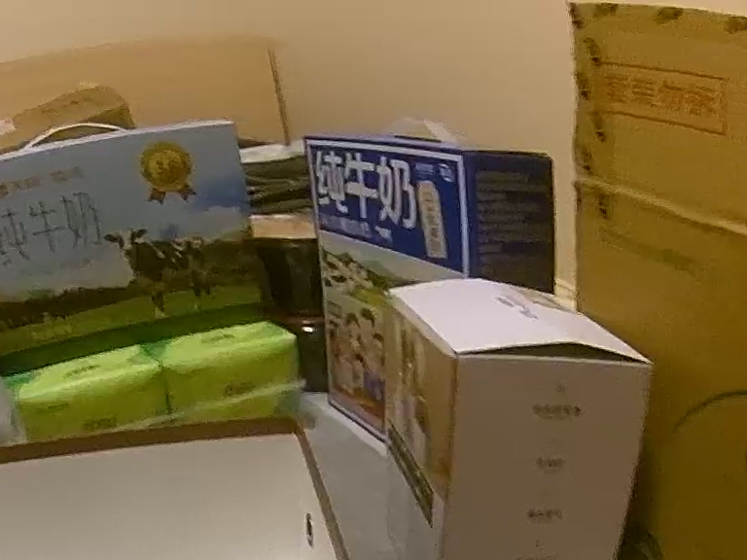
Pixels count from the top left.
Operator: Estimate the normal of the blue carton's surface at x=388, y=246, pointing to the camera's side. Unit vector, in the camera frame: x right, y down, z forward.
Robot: (-0.83, 0.13, -0.55)
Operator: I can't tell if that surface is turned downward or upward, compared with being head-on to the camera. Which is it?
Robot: down
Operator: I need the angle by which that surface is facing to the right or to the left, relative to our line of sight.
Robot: left by 55 degrees
